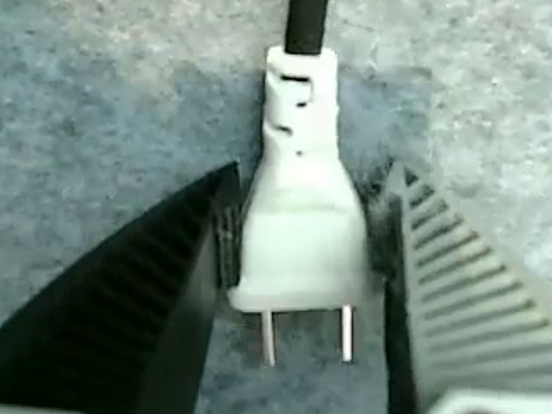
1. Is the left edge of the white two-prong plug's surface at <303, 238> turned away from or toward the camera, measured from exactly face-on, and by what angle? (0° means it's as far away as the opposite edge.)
Away by 1°.
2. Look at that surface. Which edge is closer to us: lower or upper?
Upper.
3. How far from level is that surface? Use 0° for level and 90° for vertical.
12°.
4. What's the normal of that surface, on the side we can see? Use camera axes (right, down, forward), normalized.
x=-0.05, y=0.41, z=-0.91
